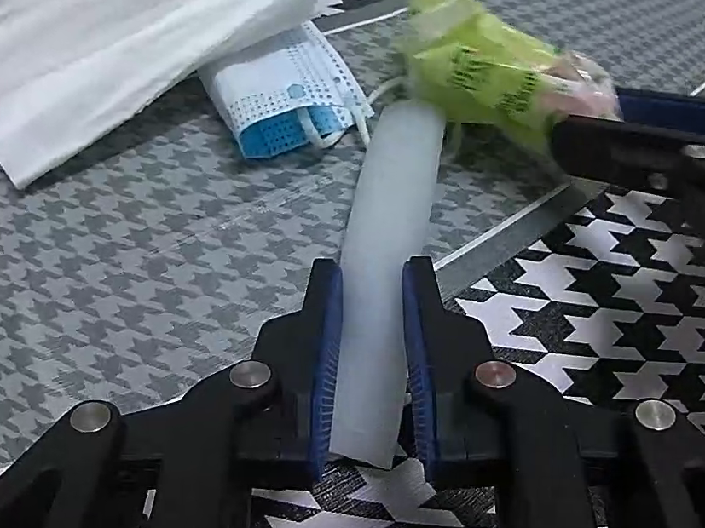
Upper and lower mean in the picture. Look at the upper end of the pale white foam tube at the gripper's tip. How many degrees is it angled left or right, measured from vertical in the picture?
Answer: Right by 7°.
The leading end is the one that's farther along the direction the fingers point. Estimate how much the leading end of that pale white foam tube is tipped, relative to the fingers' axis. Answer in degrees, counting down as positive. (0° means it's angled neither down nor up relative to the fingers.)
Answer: -35
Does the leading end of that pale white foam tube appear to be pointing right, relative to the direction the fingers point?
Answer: Yes.
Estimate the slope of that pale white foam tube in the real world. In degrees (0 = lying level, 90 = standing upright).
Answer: 3°.
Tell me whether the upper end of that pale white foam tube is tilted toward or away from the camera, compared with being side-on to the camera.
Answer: Away from the camera.
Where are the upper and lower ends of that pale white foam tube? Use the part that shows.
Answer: [402, 100] and [354, 463]
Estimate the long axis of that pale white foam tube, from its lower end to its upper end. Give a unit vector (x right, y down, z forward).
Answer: x=0.14, y=-0.89, z=0.43
